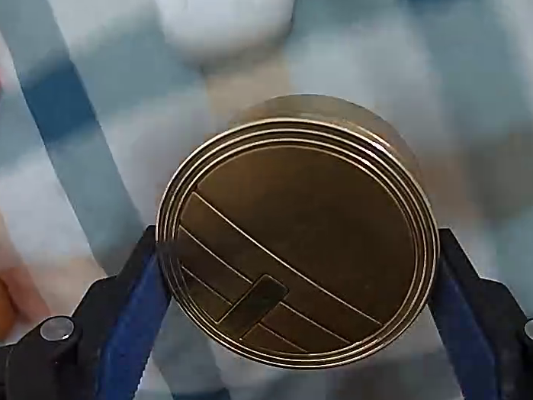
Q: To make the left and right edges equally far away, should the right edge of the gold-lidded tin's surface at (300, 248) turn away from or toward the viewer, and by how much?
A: turn it 7° away from the viewer
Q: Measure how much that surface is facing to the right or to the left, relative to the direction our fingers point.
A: 6° left
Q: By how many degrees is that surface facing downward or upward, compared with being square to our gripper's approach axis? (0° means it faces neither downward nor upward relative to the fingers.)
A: 5° up
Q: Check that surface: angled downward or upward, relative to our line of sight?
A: down
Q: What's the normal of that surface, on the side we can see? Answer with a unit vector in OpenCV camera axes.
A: (-0.17, 0.35, -0.92)
